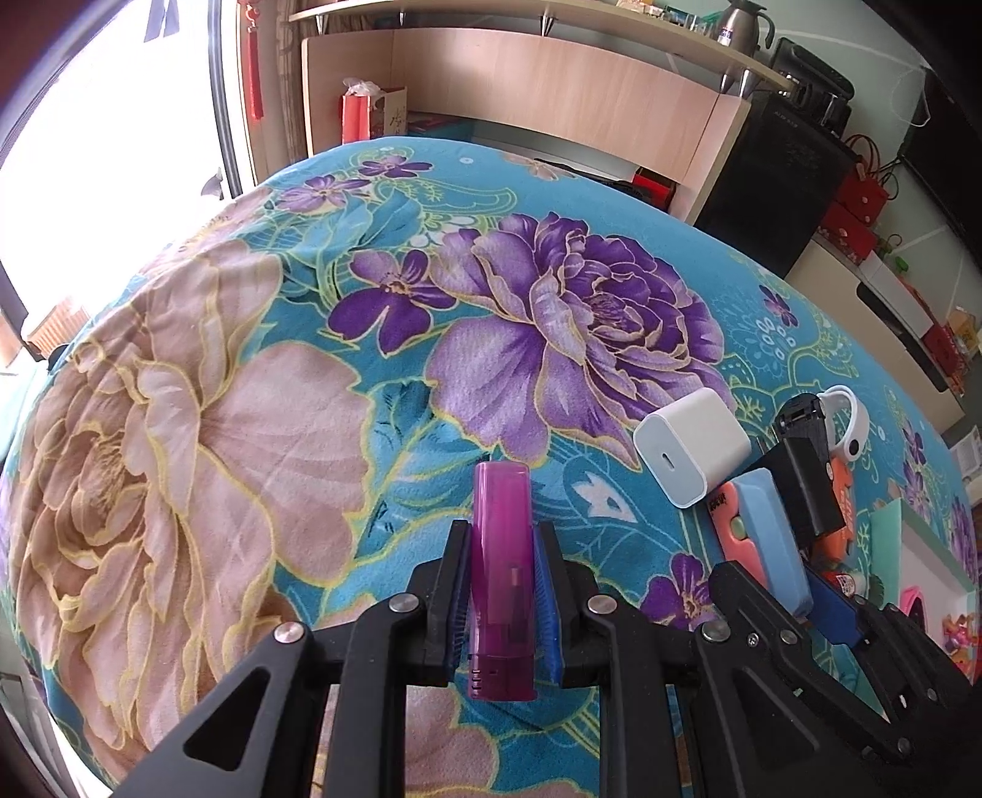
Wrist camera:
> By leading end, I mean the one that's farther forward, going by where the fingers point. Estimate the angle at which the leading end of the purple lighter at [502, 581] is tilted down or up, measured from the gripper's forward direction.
Up by 45°
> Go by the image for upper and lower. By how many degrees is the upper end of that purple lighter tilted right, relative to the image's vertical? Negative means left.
0
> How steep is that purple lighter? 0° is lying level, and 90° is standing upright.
1°
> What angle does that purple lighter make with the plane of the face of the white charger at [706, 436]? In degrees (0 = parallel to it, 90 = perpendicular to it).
0°
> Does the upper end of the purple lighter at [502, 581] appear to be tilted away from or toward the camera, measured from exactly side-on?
Away from the camera
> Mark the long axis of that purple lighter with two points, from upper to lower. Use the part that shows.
[503, 461] and [501, 700]
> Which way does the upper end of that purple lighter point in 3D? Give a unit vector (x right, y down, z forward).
(0.02, -0.82, 0.58)
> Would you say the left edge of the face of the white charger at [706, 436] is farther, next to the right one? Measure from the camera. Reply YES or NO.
NO
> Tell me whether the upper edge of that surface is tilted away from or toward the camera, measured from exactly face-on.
Away from the camera
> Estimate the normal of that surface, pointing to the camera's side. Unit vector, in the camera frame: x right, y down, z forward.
(0.12, -0.57, -0.81)
